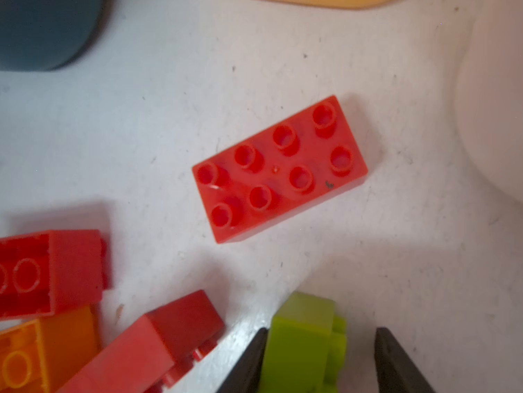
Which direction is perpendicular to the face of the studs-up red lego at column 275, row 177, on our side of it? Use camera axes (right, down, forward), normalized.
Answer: (-0.35, -0.10, -0.93)
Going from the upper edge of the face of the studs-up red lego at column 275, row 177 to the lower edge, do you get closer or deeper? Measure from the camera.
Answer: closer
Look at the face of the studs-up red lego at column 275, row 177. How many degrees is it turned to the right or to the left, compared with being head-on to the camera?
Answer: 18 degrees to the left
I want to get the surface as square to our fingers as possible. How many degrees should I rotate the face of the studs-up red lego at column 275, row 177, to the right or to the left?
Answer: turn it 8 degrees to the right
